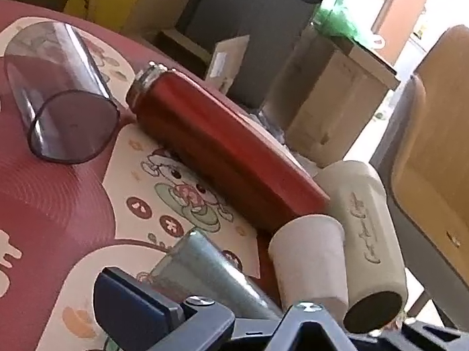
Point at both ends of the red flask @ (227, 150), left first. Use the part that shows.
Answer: (137, 76) and (311, 229)
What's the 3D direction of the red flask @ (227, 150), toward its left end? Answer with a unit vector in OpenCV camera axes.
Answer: (-0.76, -0.64, 0.03)
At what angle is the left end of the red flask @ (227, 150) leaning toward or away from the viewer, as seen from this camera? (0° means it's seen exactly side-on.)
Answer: 5° away
